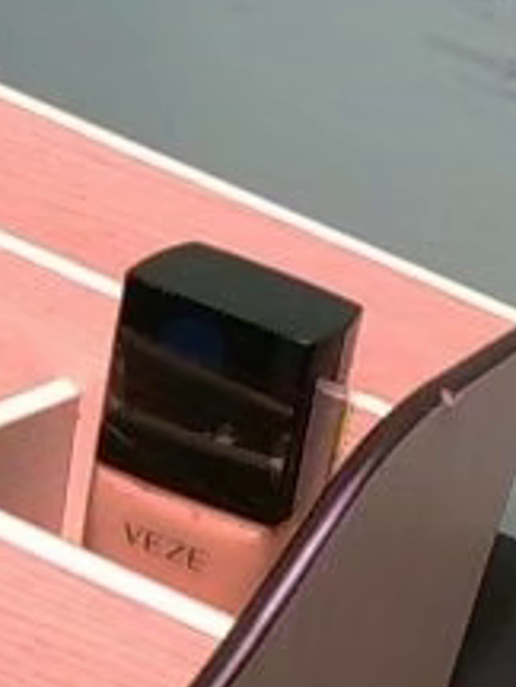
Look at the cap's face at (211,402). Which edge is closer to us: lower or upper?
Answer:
The upper edge.
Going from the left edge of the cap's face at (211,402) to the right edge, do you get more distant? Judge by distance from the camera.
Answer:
Nope.
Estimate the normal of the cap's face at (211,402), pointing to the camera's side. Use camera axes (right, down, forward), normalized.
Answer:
[-0.40, 0.31, -0.86]
